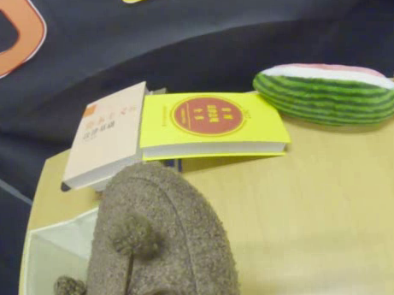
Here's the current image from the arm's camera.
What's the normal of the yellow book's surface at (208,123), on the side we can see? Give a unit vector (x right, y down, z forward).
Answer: (0.03, -0.71, -0.71)
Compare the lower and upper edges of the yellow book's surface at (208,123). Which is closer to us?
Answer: Lower
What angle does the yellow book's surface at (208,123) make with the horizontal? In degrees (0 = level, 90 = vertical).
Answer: 20 degrees
